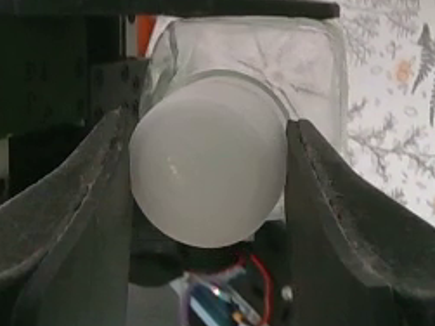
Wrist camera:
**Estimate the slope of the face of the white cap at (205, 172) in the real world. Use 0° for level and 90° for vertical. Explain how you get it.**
Normal (right, down, forward): (-0.01, 0.39, -0.92)
Up: (-0.80, -0.11, -0.59)
Result: 60 degrees

